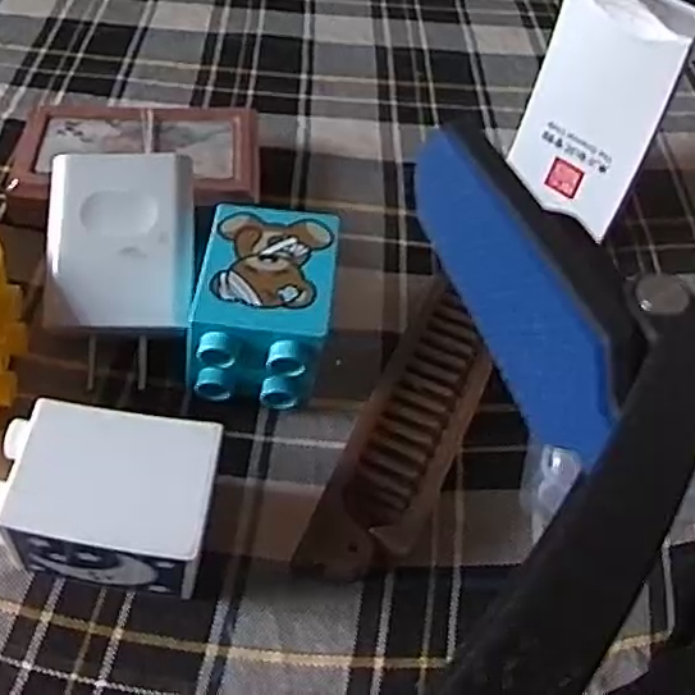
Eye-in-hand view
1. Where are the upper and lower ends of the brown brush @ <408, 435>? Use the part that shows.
<463, 282> and <340, 582>
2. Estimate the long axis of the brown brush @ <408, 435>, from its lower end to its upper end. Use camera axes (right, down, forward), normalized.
[0.32, -0.79, 0.53]
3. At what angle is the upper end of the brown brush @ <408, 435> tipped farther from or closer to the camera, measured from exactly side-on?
28° farther
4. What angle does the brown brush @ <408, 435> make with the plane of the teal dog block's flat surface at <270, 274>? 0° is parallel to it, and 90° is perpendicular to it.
2°
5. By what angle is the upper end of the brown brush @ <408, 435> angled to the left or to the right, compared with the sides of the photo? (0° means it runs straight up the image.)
22° right
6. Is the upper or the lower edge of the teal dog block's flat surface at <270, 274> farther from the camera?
upper
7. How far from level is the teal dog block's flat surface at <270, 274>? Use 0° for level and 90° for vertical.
2°
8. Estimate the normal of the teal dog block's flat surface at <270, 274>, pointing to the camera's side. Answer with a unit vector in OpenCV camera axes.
[0.14, -0.54, -0.83]
